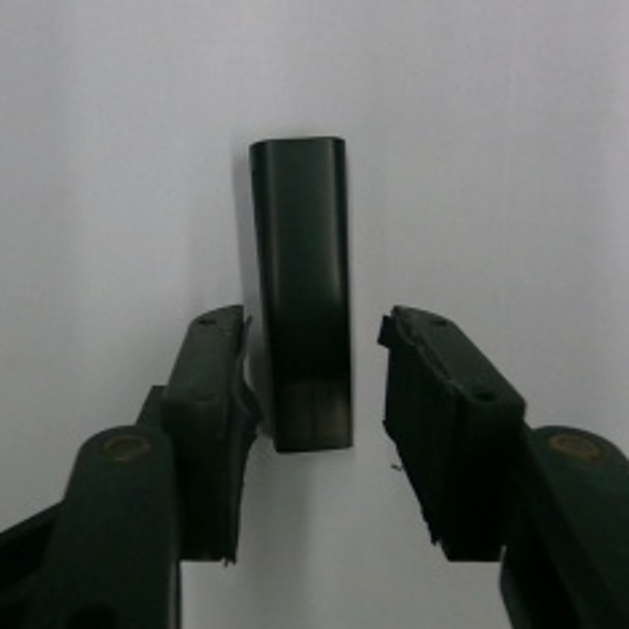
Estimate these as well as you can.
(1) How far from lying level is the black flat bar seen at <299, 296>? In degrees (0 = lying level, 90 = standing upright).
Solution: 1 degree
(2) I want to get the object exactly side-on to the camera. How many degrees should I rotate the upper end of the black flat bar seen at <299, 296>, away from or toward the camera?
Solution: turn it 4 degrees away from the camera
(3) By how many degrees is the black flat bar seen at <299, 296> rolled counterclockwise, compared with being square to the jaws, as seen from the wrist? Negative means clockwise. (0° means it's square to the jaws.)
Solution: 1
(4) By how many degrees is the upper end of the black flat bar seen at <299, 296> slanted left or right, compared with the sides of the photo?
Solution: 1 degree left
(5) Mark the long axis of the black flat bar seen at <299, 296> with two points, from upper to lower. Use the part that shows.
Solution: <297, 139> and <301, 451>
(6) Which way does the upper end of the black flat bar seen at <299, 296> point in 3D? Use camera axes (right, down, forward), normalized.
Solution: (-0.01, -0.99, -0.10)
